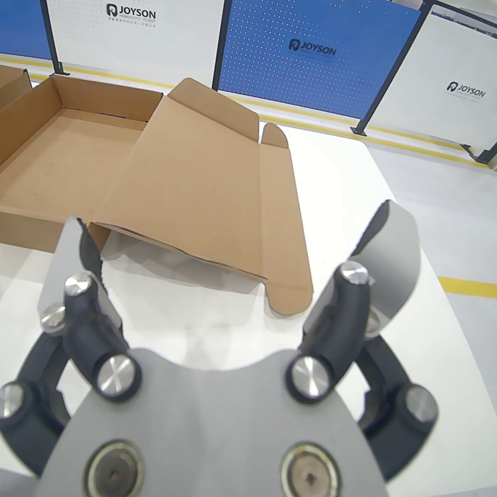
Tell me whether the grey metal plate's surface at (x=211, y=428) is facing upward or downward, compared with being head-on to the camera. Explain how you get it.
Normal (right, down, forward): [0.09, -0.66, -0.75]
Result: up
